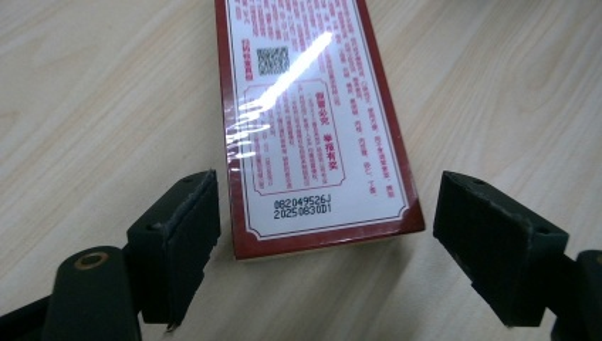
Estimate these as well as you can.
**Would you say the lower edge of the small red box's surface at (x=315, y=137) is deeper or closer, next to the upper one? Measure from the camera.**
closer

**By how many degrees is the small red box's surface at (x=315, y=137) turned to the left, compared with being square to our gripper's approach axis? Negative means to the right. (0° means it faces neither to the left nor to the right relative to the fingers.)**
-2

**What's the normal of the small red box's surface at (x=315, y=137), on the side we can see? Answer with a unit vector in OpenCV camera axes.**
(0.04, -0.29, -0.96)

